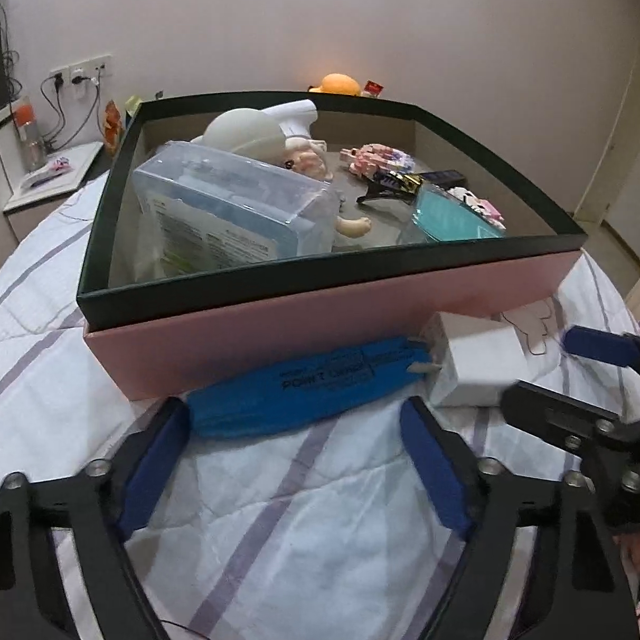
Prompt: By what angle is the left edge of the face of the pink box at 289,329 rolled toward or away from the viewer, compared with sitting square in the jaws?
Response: toward by 18°

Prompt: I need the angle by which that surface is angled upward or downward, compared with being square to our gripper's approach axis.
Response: down by 34°

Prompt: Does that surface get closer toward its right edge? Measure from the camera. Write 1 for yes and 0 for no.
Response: 0

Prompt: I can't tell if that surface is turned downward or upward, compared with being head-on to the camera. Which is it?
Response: down

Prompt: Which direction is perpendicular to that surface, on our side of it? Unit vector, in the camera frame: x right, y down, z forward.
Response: (0.36, 0.74, -0.57)

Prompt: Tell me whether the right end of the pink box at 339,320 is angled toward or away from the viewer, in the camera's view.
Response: away

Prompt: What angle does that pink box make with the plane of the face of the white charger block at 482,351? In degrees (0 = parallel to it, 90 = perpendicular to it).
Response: 3°

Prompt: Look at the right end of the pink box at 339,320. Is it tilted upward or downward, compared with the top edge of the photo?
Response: up

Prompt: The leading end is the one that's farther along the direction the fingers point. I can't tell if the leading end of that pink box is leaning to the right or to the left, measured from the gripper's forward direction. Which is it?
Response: right

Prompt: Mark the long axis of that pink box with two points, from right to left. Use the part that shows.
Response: 583,264 and 90,370

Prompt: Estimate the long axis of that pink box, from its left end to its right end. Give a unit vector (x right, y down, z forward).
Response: (0.92, -0.19, 0.33)

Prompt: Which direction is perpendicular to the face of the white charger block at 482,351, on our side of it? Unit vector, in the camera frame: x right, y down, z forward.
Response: (0.21, -0.60, -0.77)

